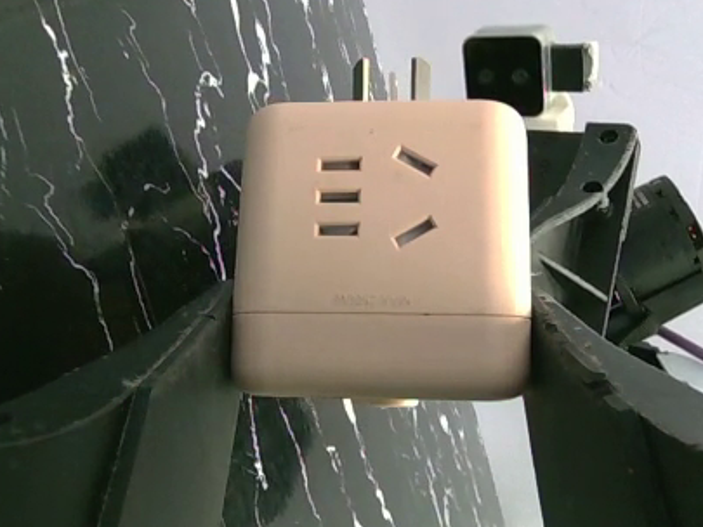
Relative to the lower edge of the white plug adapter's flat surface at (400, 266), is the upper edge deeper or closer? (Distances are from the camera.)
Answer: deeper
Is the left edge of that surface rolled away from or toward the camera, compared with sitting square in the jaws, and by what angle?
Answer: 3 degrees away
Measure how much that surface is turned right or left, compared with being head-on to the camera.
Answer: 2 degrees left
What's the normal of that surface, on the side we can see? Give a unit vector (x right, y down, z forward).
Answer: (-0.11, -0.22, -0.97)
